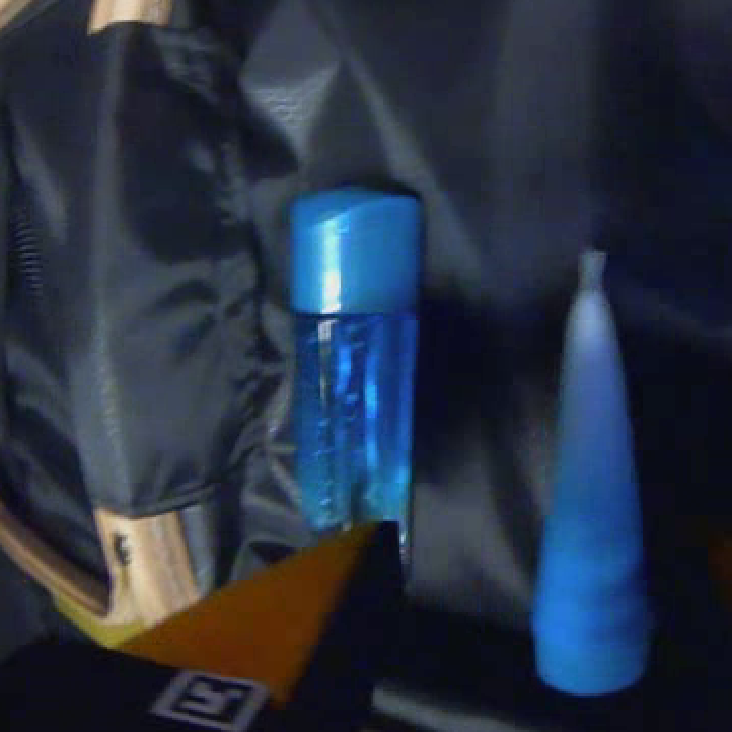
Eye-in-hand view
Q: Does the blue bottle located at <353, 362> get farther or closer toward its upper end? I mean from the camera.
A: Closer.
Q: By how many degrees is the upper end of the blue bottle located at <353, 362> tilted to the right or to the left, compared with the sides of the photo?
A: To the left by 1°.
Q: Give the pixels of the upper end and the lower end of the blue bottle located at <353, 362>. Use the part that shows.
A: <357, 189> and <360, 535>
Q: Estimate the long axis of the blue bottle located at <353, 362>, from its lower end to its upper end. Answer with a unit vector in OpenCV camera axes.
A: [0.00, -0.98, -0.19]
